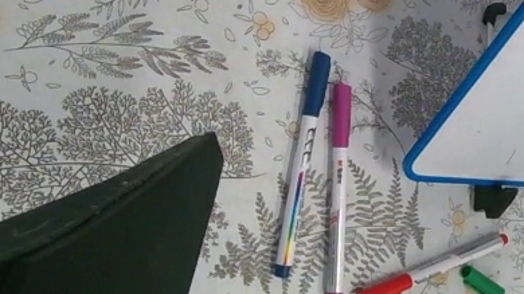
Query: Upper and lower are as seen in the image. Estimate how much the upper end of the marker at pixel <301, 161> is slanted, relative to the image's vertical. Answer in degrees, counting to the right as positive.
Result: 11
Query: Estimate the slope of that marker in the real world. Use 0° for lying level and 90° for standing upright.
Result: 0 deg
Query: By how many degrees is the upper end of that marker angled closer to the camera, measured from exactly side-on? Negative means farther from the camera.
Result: -2
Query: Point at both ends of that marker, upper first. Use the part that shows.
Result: <322, 52> and <279, 277>
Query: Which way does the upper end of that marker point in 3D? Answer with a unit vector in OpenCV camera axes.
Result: x=0.19, y=-0.98, z=0.05
